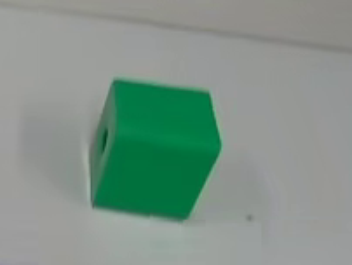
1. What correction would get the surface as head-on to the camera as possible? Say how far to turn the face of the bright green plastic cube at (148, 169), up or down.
turn it 39 deg up
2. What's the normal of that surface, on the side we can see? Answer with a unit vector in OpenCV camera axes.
x=0.10, y=0.60, z=-0.80
